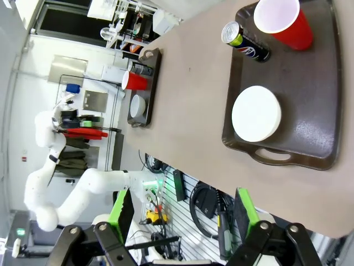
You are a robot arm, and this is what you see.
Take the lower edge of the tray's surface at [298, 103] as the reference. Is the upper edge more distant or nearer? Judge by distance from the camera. More distant
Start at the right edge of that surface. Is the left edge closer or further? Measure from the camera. Further
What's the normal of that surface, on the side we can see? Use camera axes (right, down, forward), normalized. [-0.83, -0.10, -0.54]
